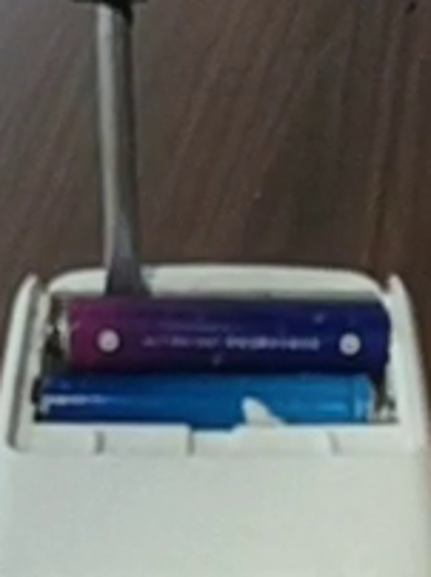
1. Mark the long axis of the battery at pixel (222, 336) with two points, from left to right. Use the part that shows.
(55, 333) and (389, 339)
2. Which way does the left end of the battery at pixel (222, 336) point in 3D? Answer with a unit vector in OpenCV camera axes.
[-1.00, -0.02, -0.02]
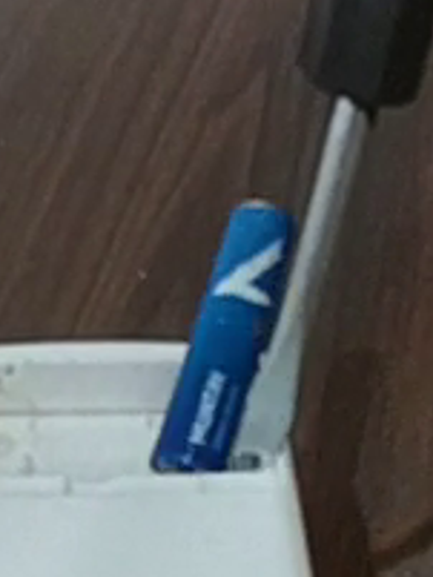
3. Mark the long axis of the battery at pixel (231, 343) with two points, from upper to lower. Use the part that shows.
(280, 207) and (180, 478)
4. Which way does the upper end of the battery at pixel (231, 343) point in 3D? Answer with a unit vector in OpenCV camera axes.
[0.32, -0.84, 0.43]
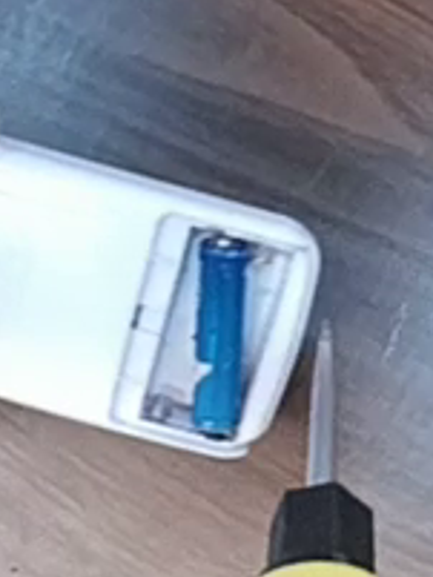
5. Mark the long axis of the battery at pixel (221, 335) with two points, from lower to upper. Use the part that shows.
(218, 437) and (226, 234)
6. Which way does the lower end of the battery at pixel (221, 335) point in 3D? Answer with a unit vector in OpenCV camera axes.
[-0.04, 0.95, 0.32]
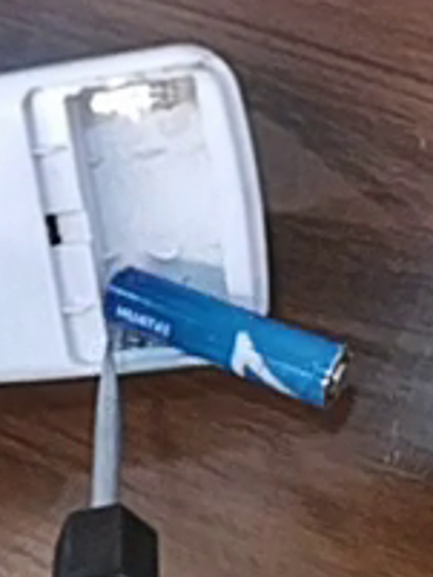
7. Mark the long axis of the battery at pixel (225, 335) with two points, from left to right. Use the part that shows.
(107, 288) and (343, 379)
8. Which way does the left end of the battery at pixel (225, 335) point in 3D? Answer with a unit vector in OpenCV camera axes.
[-0.87, -0.32, 0.37]
